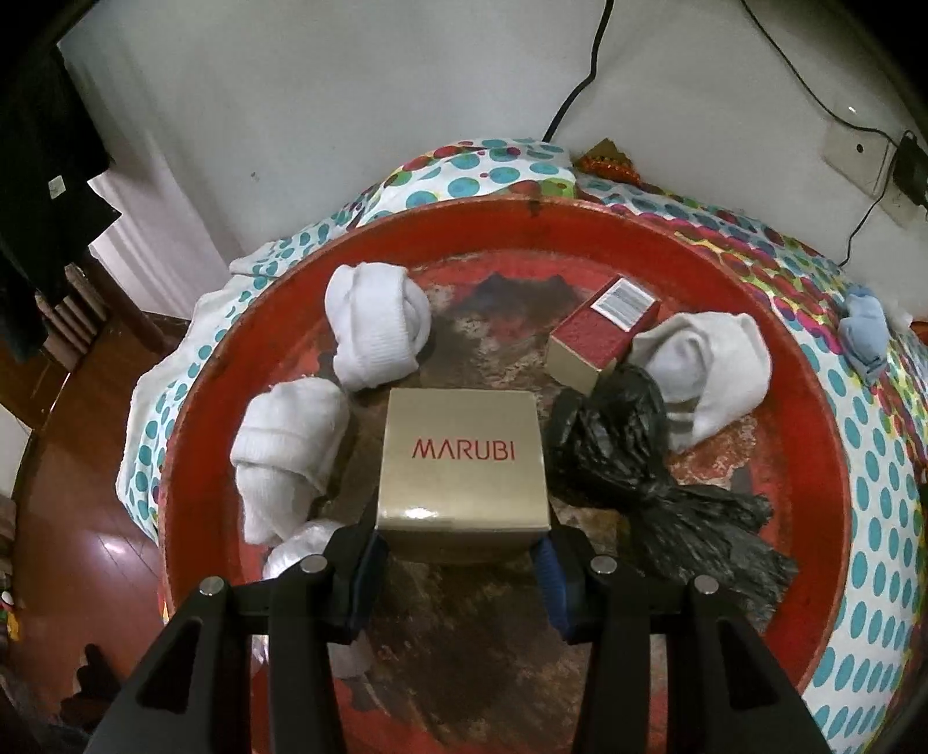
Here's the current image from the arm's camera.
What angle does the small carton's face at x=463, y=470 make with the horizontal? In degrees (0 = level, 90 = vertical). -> 5°
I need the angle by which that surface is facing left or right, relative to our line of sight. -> Right by 1°
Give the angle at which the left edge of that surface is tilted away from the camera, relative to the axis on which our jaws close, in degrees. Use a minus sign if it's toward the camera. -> 1
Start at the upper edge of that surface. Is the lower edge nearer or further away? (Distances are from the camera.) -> Nearer
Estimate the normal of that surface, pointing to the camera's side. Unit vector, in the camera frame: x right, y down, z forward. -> (0.02, -0.57, -0.82)
